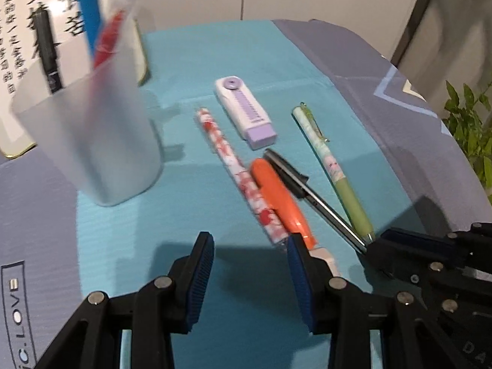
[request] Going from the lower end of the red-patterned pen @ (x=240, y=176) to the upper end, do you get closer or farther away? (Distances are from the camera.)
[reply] farther away
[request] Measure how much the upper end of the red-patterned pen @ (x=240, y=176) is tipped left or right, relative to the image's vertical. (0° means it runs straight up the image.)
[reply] 32° left
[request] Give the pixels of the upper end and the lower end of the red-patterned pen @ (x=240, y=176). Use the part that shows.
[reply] (x=199, y=109) and (x=282, y=243)
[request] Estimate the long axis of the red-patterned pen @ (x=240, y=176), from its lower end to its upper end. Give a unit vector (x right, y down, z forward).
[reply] (-0.48, -0.78, 0.41)
